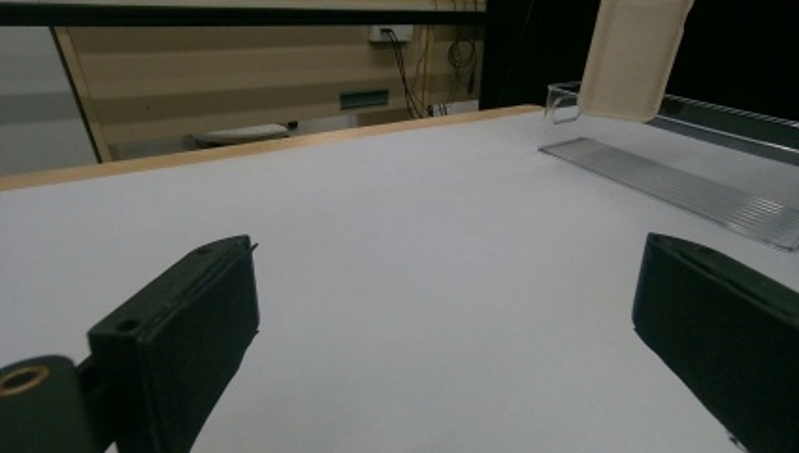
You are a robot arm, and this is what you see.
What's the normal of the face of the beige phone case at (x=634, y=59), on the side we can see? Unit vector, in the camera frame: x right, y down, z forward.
[-0.58, 0.28, -0.77]
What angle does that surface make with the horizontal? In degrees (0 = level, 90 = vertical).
83 deg
